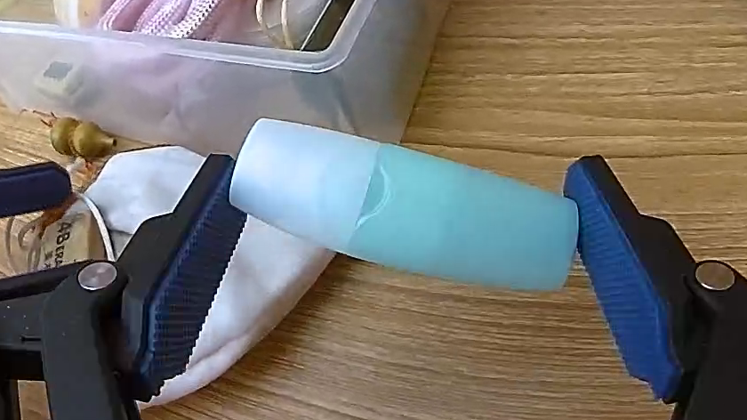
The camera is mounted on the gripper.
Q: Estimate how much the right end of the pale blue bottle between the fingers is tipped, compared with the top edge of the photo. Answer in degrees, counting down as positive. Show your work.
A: Ends: right (576, 256); left (238, 154)
Result: 17
